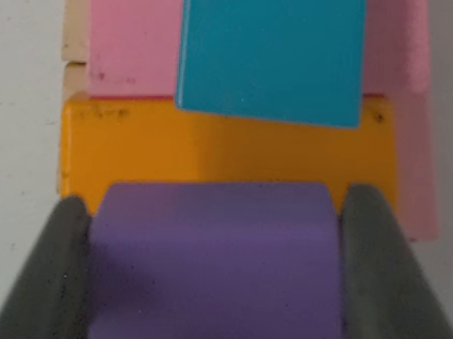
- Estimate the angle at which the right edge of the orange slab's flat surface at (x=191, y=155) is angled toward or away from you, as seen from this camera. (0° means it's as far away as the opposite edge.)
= away from me by 3 deg
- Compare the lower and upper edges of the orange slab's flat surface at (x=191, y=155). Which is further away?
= the lower edge
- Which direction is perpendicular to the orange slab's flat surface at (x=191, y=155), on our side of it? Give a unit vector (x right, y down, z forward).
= x=0.10, y=0.24, z=-0.96
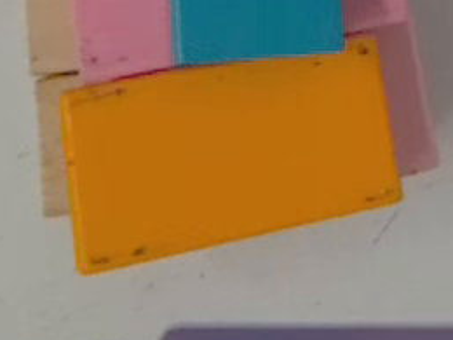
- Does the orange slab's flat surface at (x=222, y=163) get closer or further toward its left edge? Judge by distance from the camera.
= closer
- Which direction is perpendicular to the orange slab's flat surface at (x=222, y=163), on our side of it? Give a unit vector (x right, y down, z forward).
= x=0.16, y=0.13, z=-0.98
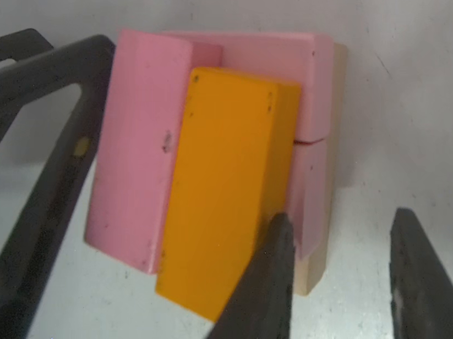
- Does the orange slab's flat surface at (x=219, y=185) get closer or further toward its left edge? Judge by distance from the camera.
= further
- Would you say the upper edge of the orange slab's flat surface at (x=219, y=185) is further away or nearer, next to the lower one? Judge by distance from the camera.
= nearer
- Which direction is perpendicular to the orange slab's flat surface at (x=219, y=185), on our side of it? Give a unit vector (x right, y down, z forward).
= x=-0.56, y=0.21, z=-0.80
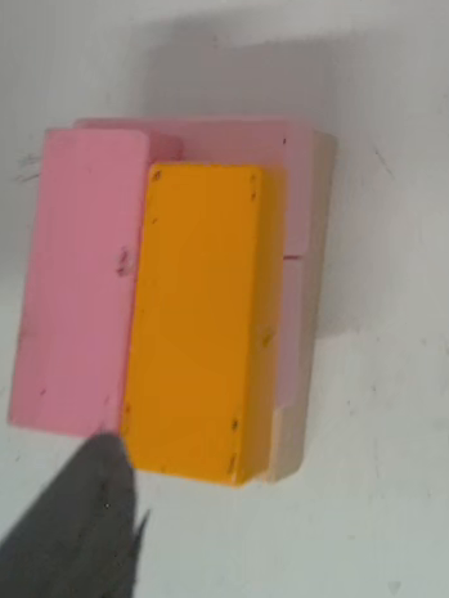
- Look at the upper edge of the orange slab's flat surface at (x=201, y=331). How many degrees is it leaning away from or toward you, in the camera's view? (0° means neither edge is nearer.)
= toward me by 5 deg
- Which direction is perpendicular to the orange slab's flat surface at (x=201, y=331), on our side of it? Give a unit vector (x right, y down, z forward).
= x=-0.40, y=0.05, z=-0.92
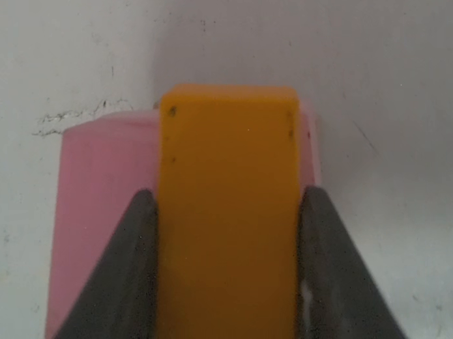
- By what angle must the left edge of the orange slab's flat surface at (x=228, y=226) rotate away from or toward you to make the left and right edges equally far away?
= turn it toward me by 4 deg
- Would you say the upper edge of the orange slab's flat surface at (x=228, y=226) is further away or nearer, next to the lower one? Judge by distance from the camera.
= nearer
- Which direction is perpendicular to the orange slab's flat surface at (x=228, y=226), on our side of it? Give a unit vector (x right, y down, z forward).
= x=-0.07, y=0.21, z=-0.97
